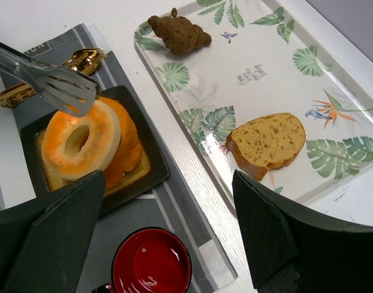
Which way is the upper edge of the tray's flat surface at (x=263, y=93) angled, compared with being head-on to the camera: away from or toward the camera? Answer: away
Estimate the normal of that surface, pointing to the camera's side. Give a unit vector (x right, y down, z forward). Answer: (-0.01, -0.38, -0.93)
